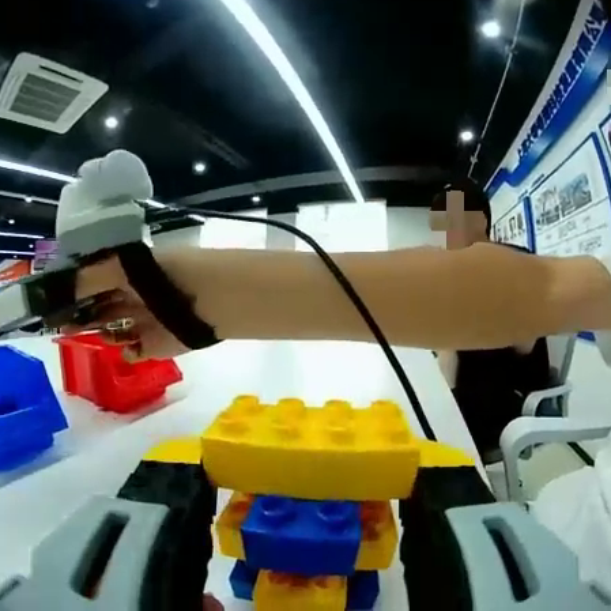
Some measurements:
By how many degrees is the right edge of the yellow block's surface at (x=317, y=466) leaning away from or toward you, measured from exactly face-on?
3 degrees toward
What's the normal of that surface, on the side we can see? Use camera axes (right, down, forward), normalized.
(-0.09, 0.06, -0.99)
